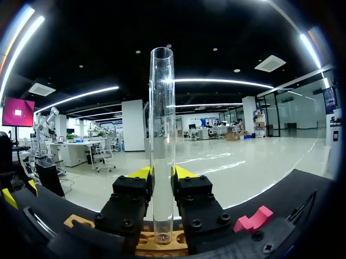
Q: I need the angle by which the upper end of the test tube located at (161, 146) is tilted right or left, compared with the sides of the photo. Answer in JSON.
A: {"direction": "left", "degrees": 1}
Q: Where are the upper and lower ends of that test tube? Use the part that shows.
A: (161, 47) and (164, 243)
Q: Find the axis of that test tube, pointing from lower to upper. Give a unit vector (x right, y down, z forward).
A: (-0.02, -1.00, 0.06)
